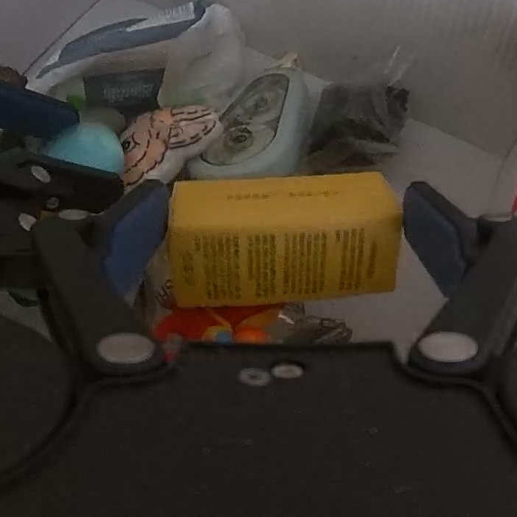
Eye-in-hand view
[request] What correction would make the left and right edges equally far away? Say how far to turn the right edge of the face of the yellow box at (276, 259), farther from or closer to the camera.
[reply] turn it 4° closer to the camera
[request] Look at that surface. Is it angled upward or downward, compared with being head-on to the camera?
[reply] downward
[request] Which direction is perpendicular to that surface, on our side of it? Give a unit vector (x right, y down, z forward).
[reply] x=0.03, y=0.50, z=-0.86
